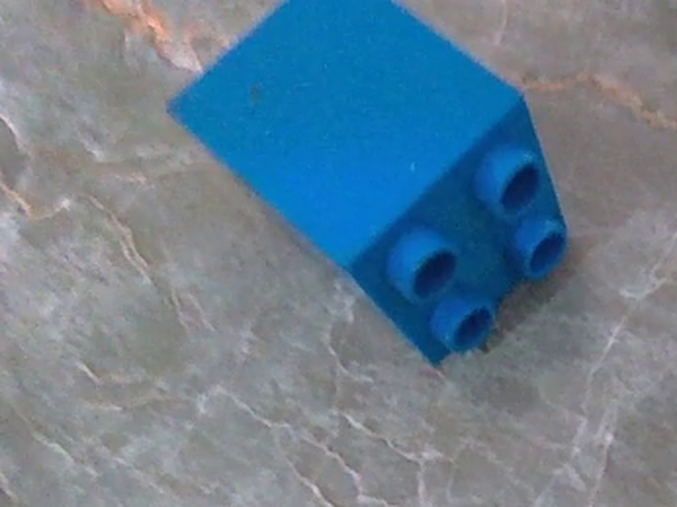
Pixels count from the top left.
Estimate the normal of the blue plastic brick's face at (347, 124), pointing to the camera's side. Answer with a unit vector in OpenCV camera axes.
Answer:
(-0.43, -0.46, -0.78)
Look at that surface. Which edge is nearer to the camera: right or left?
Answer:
Right
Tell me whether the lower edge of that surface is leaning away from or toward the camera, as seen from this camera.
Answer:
Toward
